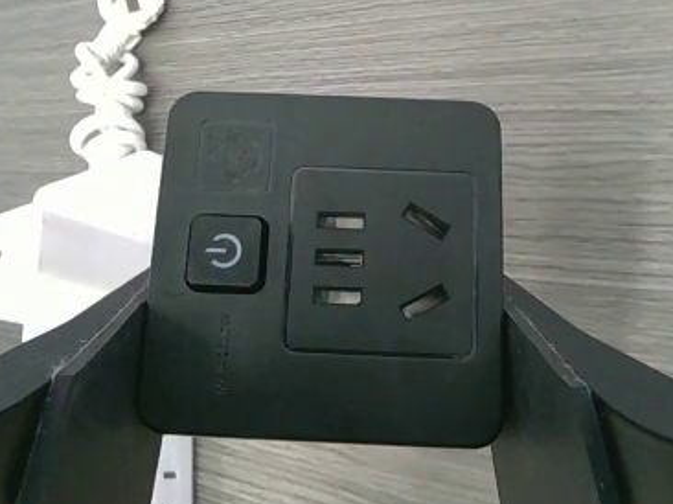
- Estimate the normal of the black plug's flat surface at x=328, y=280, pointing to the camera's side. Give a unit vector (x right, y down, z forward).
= [-0.01, -0.19, -0.98]
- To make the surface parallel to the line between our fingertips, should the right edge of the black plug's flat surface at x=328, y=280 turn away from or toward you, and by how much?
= Turn it 1 degree away from me
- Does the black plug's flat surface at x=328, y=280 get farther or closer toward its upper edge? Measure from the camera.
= Farther
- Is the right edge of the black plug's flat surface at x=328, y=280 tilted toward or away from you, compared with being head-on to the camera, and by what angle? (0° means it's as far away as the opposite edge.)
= 1 degree toward me
